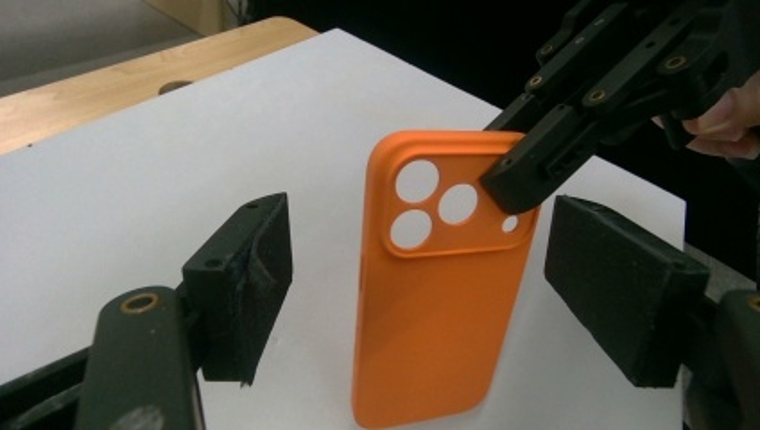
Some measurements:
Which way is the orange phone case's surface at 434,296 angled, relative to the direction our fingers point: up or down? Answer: Down.
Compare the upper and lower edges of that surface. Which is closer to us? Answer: Upper.
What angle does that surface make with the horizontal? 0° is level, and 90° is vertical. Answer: 68°.
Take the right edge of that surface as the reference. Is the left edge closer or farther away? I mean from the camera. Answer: Closer.
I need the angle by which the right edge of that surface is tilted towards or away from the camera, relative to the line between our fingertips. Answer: 15° away.
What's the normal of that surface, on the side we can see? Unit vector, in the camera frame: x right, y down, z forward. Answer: x=0.26, y=0.44, z=-0.86
